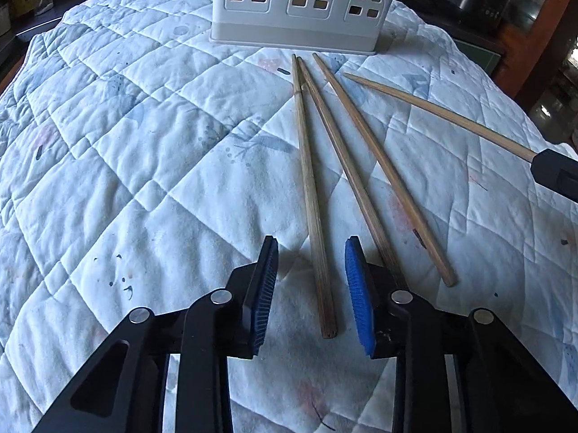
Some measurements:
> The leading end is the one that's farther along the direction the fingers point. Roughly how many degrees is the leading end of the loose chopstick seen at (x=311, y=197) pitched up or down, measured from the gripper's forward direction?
37° up
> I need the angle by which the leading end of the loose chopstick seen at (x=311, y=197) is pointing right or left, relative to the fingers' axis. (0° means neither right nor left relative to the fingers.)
7° left
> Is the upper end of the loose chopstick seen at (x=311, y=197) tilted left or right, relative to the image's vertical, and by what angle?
7° left
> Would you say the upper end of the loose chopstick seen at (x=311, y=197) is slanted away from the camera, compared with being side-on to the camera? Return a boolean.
true
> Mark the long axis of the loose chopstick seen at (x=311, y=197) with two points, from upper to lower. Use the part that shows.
(x=293, y=54) and (x=329, y=338)
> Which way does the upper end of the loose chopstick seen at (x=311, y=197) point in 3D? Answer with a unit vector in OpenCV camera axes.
x=-0.06, y=-0.87, z=0.49
